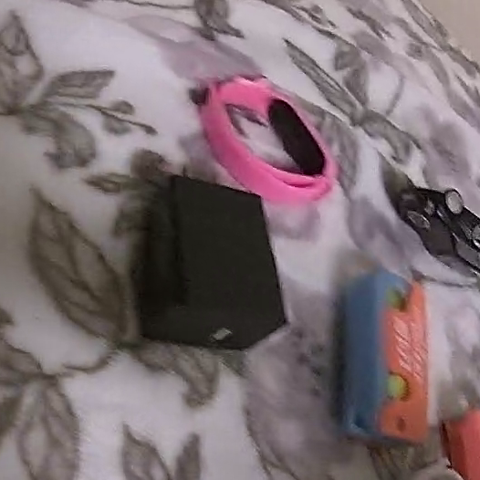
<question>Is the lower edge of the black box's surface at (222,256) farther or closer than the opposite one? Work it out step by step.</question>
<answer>Normal (right, down, forward): [0.49, -0.52, -0.70]
Result: Closer.</answer>
